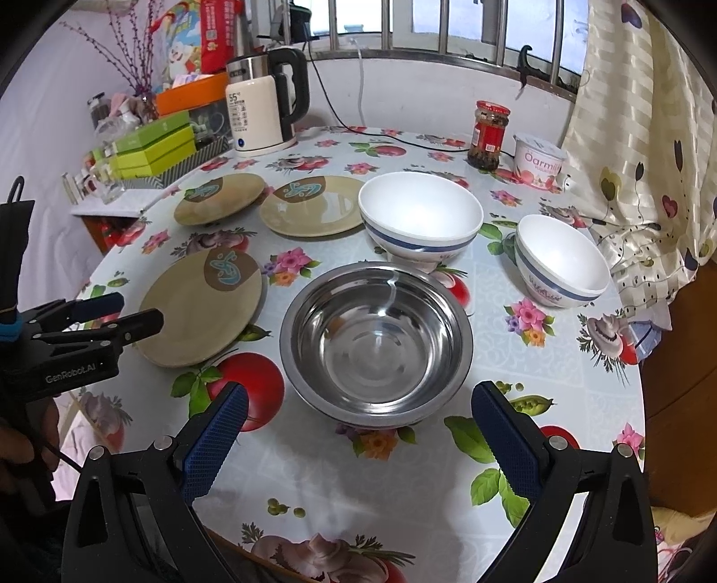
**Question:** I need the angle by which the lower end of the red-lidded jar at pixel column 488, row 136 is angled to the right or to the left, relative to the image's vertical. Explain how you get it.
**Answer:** Ends: lower column 480, row 169; upper column 494, row 102
Result: To the left by 11°.

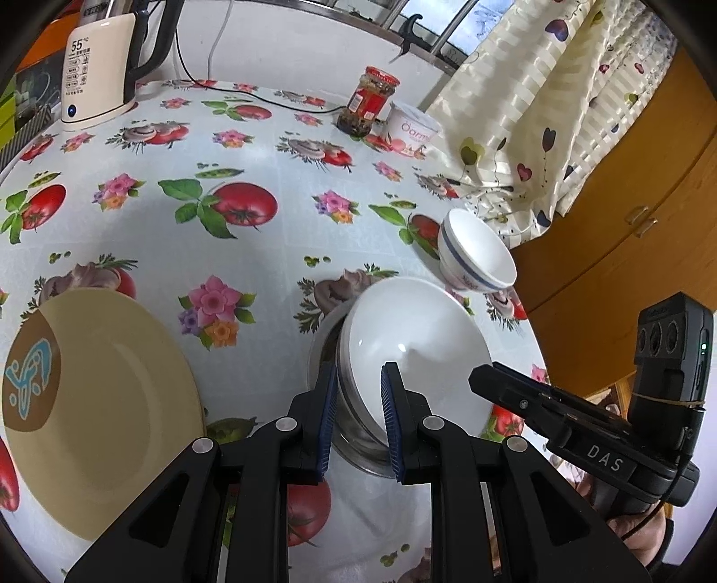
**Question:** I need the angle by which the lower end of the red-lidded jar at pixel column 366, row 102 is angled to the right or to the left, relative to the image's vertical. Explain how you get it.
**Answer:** Ends: lower column 347, row 133; upper column 386, row 72
Result: To the left by 32°.

